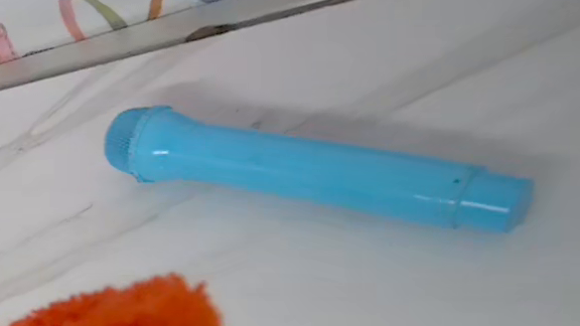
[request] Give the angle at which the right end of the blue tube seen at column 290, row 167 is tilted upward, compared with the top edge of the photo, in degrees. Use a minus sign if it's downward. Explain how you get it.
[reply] Ends: right column 526, row 210; left column 106, row 134
Result: -10
